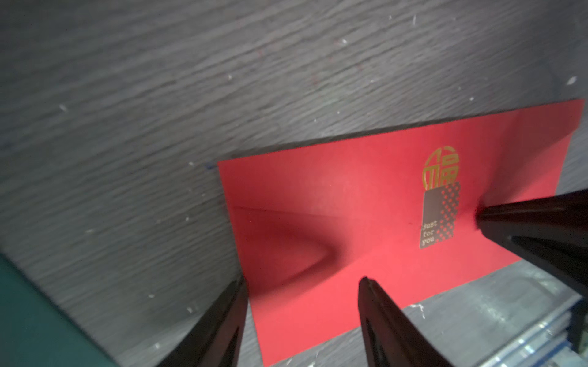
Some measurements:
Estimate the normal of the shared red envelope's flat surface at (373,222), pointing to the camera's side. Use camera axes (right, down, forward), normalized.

[0.25, 0.31, -0.92]

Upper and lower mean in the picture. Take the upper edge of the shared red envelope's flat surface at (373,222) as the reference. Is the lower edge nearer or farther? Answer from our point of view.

Farther.

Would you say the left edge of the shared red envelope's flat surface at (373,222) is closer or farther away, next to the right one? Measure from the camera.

Closer.

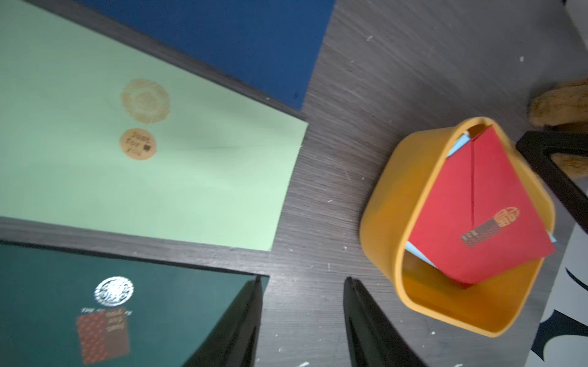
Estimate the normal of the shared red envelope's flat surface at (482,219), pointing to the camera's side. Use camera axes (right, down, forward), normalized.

[0.08, 0.51, -0.86]

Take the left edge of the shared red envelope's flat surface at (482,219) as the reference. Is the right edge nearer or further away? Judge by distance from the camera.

Further away.

